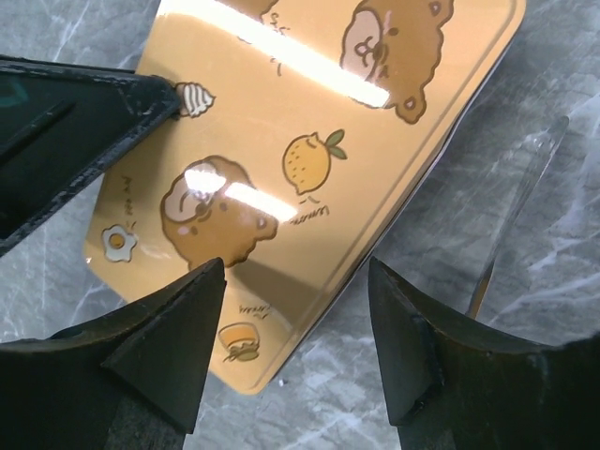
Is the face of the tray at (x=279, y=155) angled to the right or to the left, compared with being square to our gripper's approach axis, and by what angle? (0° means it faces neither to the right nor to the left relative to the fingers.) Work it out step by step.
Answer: Normal (right, down, forward): [-0.33, 0.24, -0.91]
Fingers: [0.02, -0.77, 0.64]
Result: 21° left
